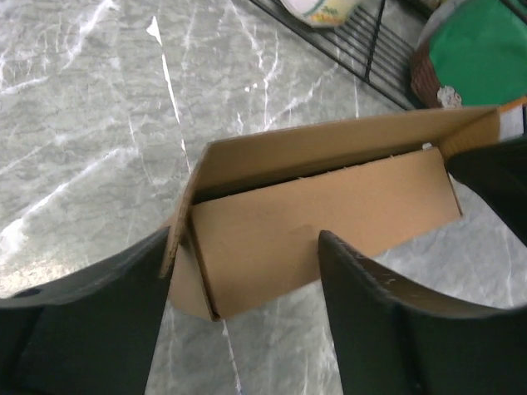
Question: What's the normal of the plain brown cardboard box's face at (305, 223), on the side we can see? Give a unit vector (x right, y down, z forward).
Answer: x=0.42, y=-0.19, z=-0.89

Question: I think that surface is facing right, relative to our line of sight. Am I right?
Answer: Yes

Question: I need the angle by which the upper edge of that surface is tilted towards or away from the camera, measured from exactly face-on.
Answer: 8° away

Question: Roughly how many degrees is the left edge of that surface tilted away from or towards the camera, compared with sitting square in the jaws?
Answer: 24° towards

